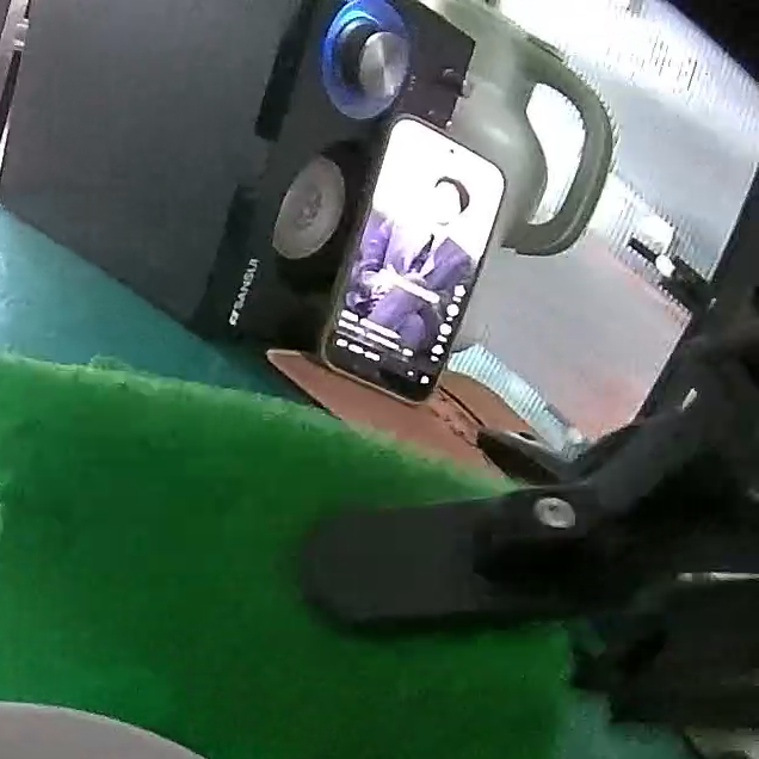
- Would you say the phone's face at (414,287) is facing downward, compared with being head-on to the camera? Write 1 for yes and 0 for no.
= 1
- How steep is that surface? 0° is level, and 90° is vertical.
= 81°.
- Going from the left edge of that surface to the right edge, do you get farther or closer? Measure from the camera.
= Farther.
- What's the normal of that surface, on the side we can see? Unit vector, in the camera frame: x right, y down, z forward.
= x=0.36, y=0.30, z=-0.88
